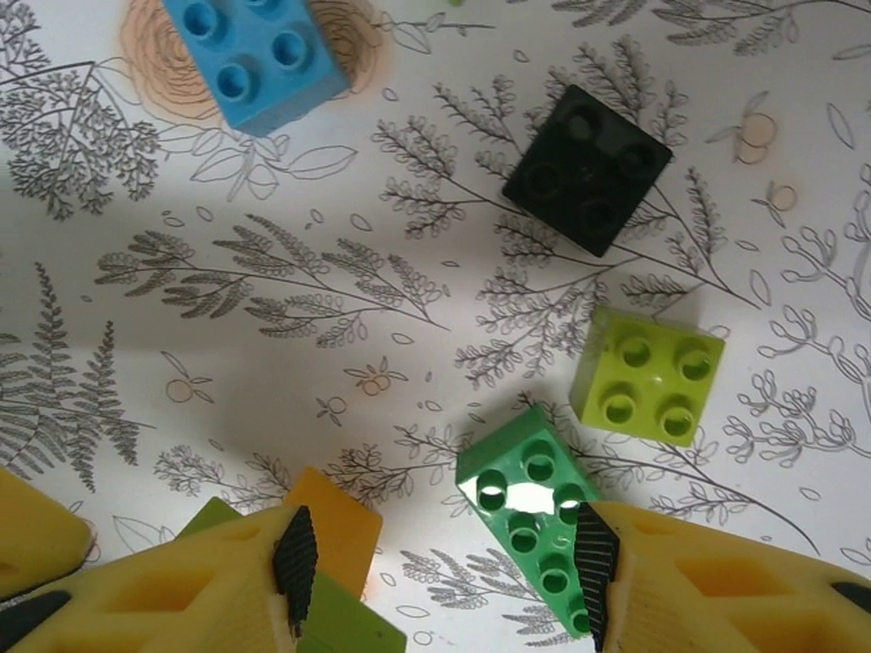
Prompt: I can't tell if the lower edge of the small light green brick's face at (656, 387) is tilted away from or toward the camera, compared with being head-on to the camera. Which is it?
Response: away

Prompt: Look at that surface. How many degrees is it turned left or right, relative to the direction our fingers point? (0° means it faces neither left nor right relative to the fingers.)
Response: 5 degrees left

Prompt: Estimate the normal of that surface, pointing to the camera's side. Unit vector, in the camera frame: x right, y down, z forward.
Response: x=-0.08, y=0.20, z=-0.98

